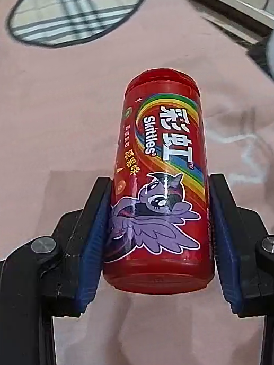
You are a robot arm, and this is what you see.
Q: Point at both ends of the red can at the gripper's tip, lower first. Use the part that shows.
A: [154, 293] and [162, 68]
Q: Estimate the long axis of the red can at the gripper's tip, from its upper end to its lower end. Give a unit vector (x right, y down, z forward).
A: [-0.07, 0.86, -0.51]
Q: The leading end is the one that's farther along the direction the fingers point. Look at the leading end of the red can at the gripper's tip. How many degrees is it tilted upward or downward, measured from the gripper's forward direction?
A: 30 degrees up
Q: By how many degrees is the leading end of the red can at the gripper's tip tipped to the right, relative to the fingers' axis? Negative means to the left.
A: 2
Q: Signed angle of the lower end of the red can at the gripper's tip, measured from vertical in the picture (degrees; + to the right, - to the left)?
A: -2
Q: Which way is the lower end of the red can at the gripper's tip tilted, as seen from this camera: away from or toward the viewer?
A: Toward
